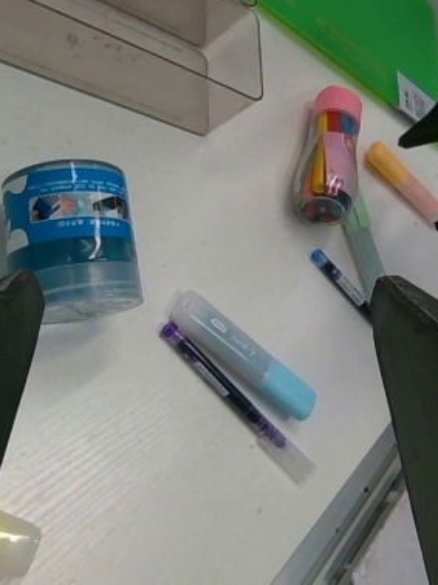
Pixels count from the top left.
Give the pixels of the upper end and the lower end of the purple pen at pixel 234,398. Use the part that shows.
165,325 and 308,475

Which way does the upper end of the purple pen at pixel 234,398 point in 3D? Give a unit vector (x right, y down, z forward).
(-0.63, -0.70, -0.33)

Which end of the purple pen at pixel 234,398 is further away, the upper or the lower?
the lower end

